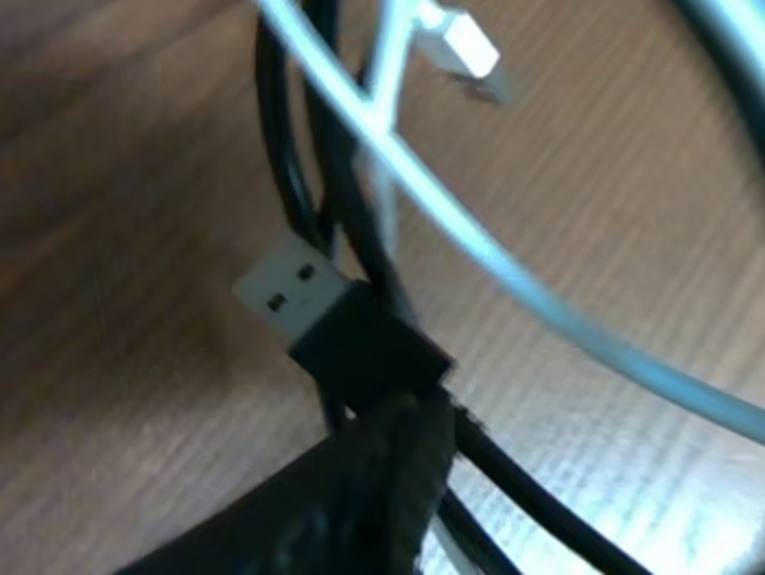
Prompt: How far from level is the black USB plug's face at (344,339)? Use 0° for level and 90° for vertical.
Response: 30°.

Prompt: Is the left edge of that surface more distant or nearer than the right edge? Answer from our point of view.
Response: More distant.

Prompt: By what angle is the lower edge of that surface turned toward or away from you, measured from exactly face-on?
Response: 7° toward.

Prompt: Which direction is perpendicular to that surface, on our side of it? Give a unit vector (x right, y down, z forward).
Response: x=-0.35, y=-0.17, z=-0.92

